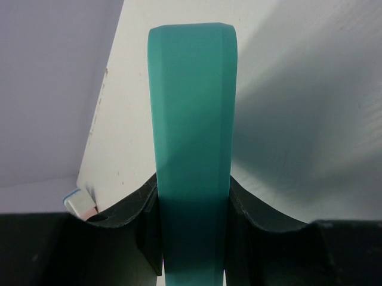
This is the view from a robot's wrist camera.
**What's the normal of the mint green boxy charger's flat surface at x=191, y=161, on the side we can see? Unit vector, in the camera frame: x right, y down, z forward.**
[-0.04, 0.32, -0.95]

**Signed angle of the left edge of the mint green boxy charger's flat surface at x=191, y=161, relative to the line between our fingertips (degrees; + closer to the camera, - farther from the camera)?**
-1

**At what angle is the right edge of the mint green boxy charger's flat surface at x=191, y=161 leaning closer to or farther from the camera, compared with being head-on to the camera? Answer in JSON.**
{"direction": "closer", "degrees": 2}

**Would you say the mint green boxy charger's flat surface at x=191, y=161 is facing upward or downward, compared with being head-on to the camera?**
down

